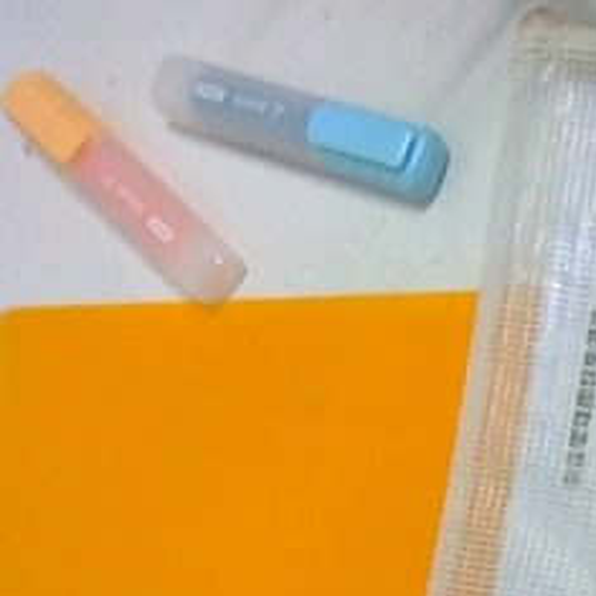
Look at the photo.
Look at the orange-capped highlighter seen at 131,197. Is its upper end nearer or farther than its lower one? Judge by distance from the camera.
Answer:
Farther
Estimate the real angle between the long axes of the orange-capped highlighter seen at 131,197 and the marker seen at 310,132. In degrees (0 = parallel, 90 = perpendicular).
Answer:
24 degrees
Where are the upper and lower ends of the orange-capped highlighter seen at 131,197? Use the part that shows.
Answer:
15,77 and 227,297
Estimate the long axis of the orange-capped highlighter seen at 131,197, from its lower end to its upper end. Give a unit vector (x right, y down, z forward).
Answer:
[-0.54, -0.60, 0.59]
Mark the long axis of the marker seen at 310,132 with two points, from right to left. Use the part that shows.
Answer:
445,175 and 153,82
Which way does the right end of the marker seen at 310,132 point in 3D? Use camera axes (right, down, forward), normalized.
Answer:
[0.68, 0.22, -0.70]
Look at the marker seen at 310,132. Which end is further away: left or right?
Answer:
The left end
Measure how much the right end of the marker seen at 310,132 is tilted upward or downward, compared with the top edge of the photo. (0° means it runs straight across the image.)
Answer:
Downward by 17 degrees
